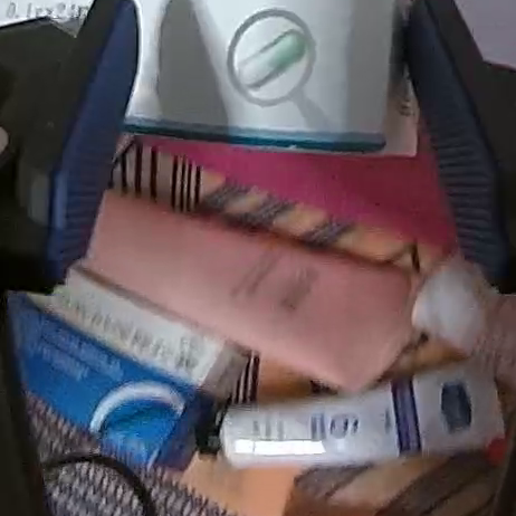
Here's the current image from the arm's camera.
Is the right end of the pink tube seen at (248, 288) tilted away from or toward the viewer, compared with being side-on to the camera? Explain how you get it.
Ends: right (407, 342); left (94, 219)
Axis, left to right (right, down, forward): x=0.84, y=0.33, z=-0.42
Result: toward the viewer
